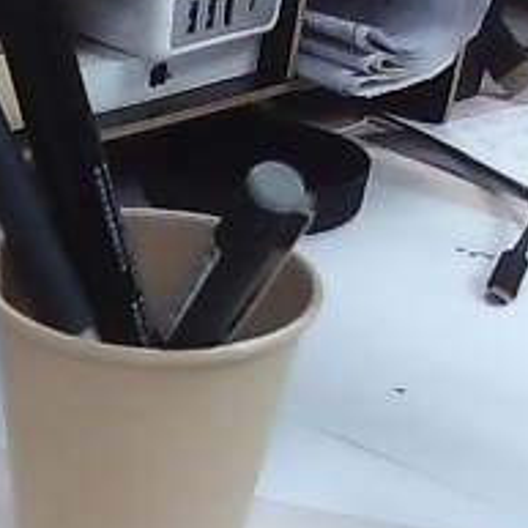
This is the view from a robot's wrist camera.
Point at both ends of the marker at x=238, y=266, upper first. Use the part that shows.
x=295, y=170 and x=184, y=357
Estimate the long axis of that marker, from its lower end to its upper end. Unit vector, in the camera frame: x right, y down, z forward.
(0.43, -0.71, -0.56)
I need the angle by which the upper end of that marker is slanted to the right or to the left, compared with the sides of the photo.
Right by 31°.
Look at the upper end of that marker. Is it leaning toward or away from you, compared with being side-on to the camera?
Toward.
